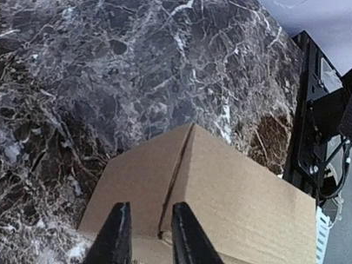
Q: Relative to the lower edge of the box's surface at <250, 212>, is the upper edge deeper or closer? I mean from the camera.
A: Deeper
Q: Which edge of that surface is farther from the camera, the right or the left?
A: The right edge
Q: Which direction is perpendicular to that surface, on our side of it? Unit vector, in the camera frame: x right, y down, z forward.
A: x=0.60, y=-0.41, z=-0.69
